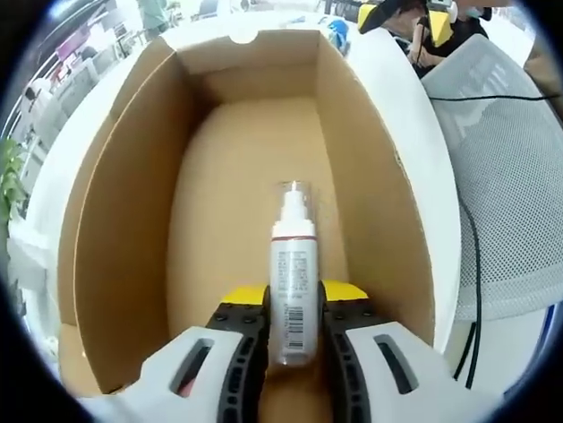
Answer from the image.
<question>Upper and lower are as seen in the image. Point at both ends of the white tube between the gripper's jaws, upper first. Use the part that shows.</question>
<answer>(295, 181) and (293, 366)</answer>
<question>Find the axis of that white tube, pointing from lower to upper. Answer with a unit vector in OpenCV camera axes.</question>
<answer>[0.04, -0.87, 0.49]</answer>
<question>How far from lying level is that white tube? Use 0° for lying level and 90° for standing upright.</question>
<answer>9°.</answer>
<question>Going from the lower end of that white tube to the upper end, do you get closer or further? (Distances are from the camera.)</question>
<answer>Further.</answer>
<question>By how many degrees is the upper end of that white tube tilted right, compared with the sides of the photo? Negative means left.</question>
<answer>1</answer>
